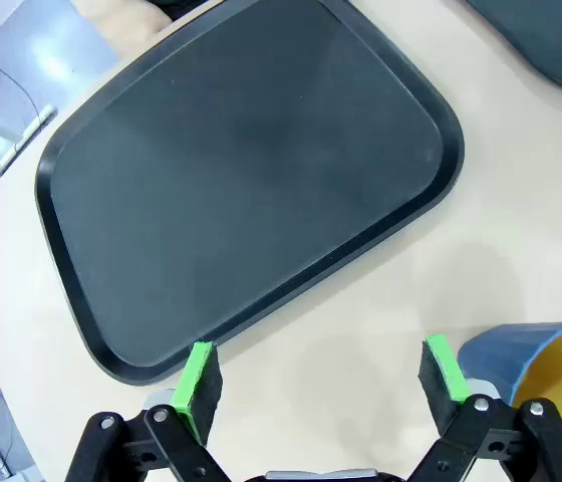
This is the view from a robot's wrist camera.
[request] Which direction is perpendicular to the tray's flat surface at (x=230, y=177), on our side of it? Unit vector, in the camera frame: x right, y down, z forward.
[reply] (-0.21, -0.14, -0.97)
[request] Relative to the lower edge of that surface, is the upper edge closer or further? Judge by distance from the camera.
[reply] Further.
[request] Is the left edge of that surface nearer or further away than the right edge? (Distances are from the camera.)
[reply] Further away.
